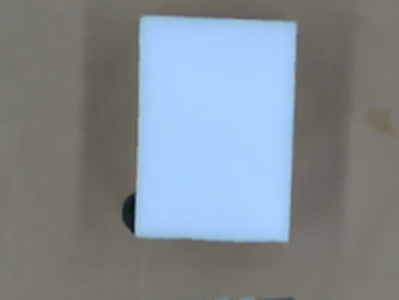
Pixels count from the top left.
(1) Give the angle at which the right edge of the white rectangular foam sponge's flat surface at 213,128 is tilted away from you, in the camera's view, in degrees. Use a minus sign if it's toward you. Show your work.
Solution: Normal (right, down, forward): x=0.03, y=0.14, z=-0.99
Result: 3
